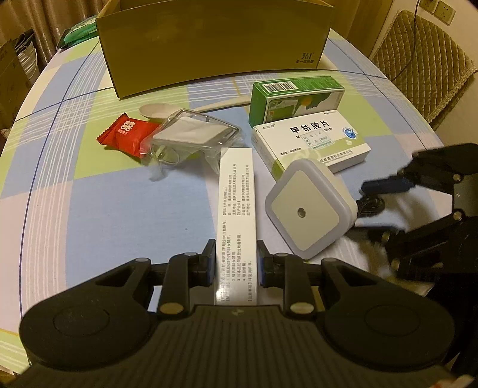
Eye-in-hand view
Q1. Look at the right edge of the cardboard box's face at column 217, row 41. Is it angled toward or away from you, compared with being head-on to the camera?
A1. away

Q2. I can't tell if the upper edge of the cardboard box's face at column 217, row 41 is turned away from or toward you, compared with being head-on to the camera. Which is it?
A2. toward

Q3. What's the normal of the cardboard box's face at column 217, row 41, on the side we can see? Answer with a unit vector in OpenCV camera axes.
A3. (0.35, 0.86, -0.39)

